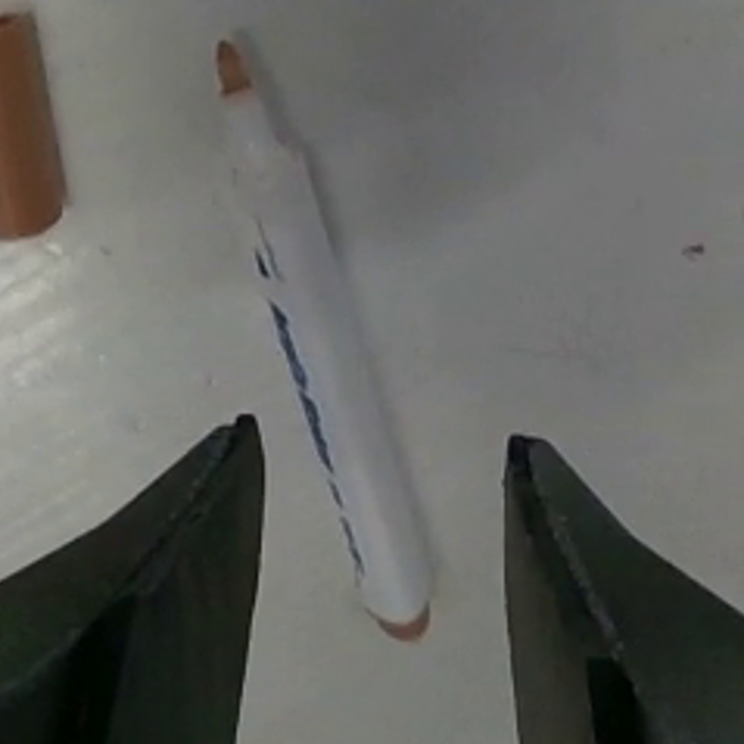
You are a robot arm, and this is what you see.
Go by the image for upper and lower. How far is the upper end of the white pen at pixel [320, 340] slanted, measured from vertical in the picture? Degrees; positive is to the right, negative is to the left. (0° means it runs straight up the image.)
-18
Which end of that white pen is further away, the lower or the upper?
lower
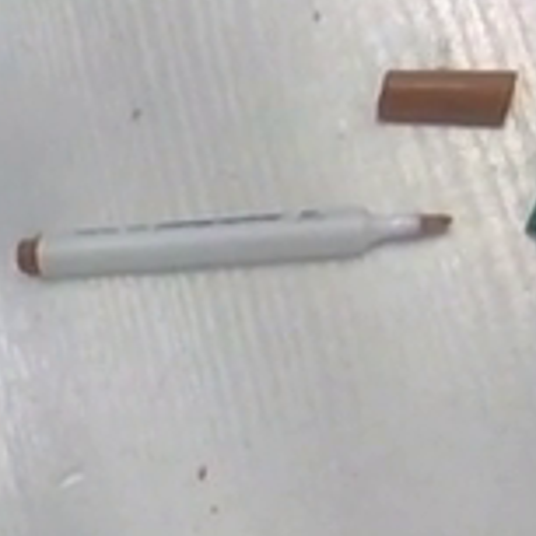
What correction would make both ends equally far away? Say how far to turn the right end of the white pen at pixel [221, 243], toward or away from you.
turn it away from me by 7°
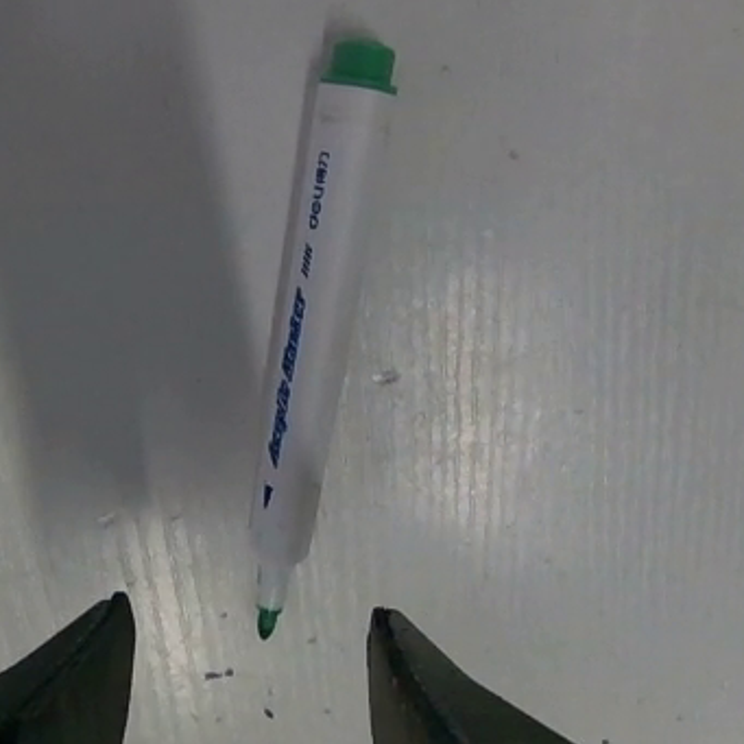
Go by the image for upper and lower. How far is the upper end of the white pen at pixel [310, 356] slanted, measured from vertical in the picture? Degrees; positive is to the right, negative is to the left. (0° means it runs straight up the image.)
9
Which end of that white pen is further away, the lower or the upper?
lower
